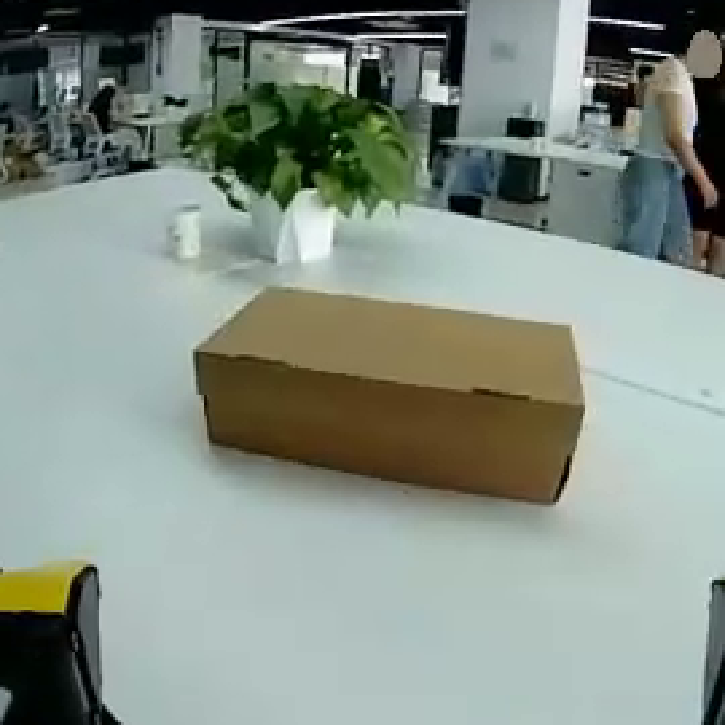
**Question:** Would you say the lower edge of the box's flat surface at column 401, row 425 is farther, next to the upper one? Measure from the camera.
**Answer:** Yes

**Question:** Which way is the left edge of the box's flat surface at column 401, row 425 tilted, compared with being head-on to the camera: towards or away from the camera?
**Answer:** Away

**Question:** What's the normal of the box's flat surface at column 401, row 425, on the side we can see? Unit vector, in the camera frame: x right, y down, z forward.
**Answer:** x=-0.26, y=0.46, z=-0.85

